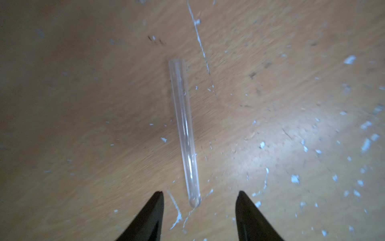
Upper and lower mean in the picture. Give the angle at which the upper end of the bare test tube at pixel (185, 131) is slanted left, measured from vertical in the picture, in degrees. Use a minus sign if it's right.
8

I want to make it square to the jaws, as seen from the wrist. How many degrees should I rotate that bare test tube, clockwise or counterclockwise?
turn it clockwise by 7 deg

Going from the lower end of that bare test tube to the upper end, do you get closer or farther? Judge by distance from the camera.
closer

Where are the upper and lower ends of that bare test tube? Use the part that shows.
(175, 59) and (196, 207)

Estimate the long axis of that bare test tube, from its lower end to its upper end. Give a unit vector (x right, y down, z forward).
[-0.14, -0.97, -0.21]

